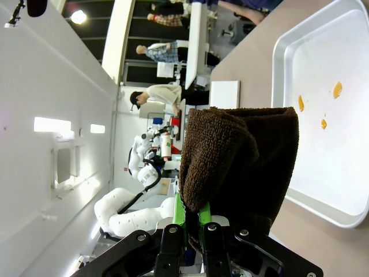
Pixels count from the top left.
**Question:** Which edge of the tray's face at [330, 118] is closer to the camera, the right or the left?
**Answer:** right

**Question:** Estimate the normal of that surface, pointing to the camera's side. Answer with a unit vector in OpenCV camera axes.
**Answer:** [-0.99, -0.07, -0.15]

